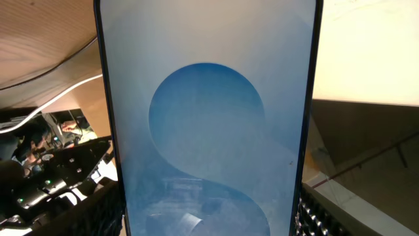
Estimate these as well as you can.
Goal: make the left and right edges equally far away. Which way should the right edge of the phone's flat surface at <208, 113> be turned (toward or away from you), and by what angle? turn it away from me by 1 degree
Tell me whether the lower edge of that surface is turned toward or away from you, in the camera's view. away from me
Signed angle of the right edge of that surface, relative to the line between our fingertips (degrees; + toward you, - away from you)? 0
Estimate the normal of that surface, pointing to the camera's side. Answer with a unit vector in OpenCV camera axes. (-0.01, 0.24, -0.97)
